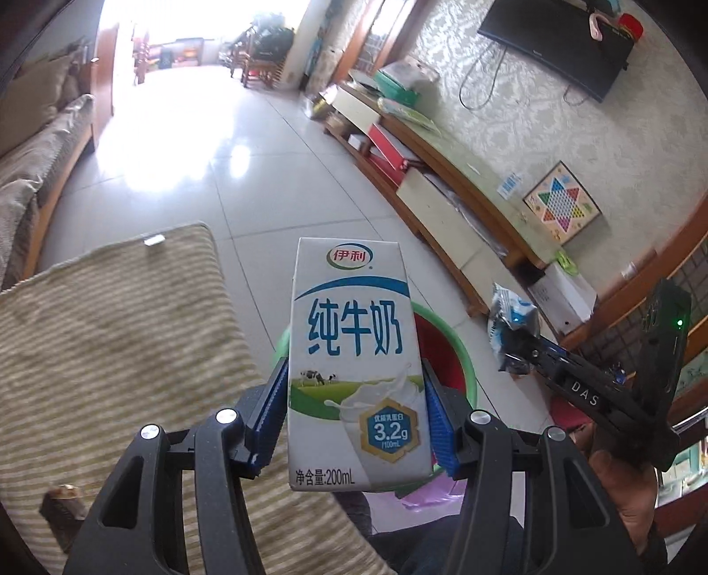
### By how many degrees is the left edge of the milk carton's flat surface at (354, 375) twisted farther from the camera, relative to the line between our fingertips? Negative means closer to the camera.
-7

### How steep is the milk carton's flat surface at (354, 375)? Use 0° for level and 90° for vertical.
15°

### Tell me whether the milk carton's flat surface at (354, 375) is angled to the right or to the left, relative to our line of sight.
Right

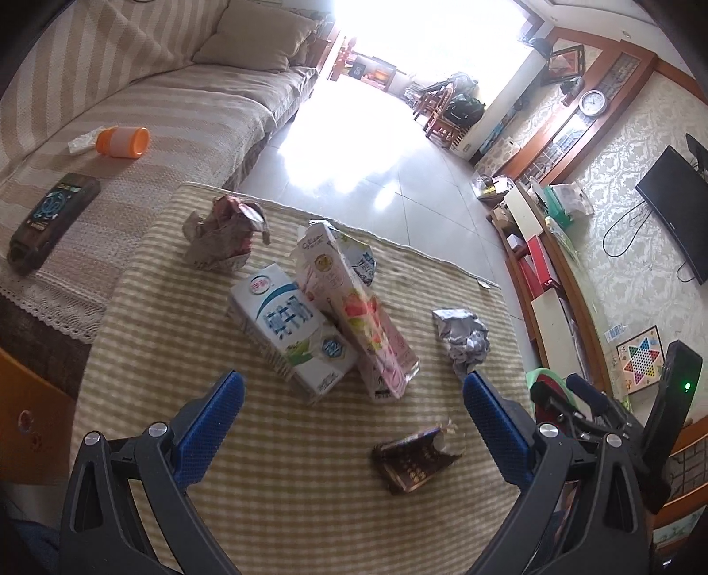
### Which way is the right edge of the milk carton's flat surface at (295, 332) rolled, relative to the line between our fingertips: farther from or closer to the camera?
Farther

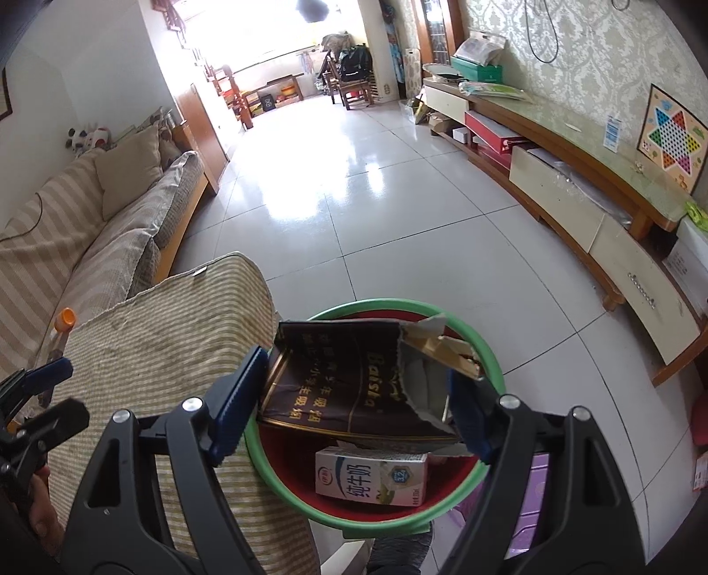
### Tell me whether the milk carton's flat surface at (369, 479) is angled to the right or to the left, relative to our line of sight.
Left

